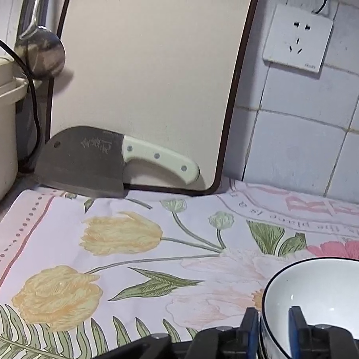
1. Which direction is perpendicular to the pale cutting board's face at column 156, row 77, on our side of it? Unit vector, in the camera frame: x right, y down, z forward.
x=-0.11, y=0.28, z=-0.95
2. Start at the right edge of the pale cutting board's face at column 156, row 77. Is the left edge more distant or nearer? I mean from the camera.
more distant
